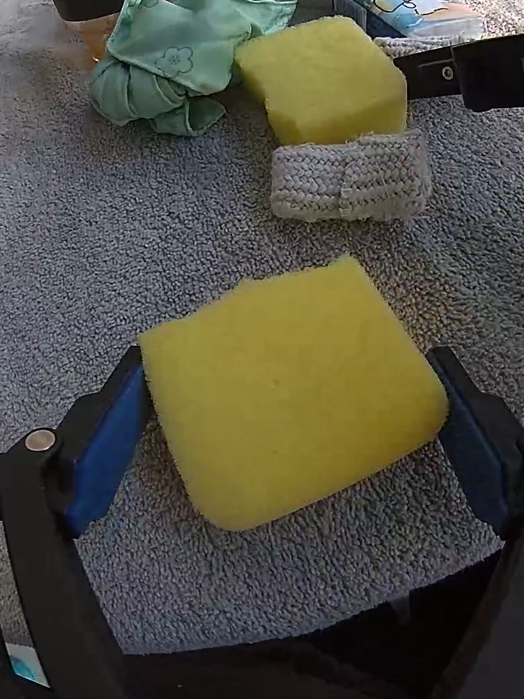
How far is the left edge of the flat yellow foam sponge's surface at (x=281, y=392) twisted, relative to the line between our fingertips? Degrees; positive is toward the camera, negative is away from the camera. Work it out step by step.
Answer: Normal (right, down, forward): (-0.13, -0.34, -0.93)
Line between the fingertips: (1.00, 0.01, -0.04)
Result: -6
